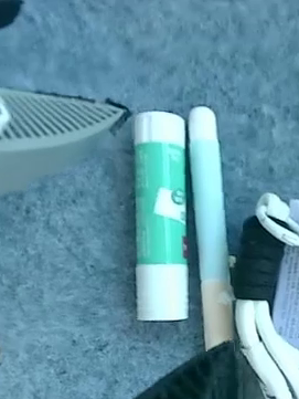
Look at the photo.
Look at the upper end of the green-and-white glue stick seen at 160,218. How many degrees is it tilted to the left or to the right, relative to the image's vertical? 2 degrees to the left.
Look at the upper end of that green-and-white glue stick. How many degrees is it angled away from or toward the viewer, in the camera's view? 7 degrees away from the viewer.
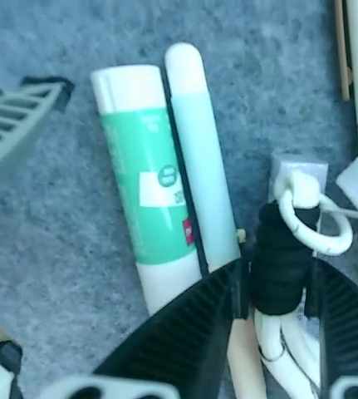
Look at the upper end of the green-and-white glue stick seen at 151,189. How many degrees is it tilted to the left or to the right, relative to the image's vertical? 13 degrees to the left.
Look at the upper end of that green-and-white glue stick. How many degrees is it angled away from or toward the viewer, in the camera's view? 11 degrees toward the viewer.
